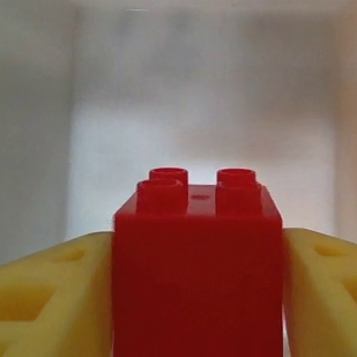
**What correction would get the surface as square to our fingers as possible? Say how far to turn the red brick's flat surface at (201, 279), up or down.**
turn it down by 29 deg

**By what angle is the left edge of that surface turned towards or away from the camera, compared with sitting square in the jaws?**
away by 2 deg

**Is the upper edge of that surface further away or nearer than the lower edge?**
nearer

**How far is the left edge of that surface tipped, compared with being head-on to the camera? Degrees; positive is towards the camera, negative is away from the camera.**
-2

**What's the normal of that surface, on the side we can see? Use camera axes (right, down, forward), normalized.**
x=-0.07, y=0.15, z=-0.99

